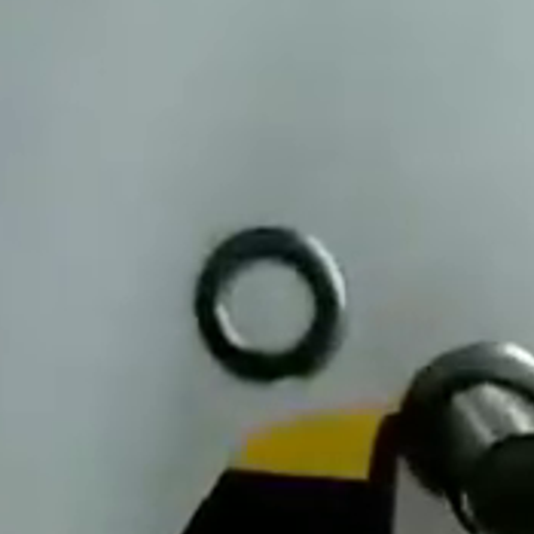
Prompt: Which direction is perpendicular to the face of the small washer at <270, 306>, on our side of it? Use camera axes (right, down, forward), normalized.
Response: x=-0.21, y=-0.08, z=-0.97

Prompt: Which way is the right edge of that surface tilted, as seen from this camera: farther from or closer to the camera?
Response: Closer.

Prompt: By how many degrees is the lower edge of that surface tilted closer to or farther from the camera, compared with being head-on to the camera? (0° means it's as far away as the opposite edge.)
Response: 1 deg closer.

